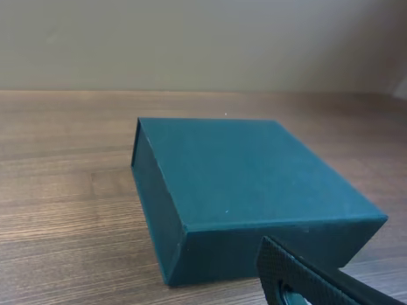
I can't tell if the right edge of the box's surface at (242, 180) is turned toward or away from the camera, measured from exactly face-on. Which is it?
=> Away
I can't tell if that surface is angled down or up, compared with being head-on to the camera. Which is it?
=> Up
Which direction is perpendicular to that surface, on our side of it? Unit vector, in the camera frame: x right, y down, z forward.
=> x=0.26, y=-0.81, z=-0.53
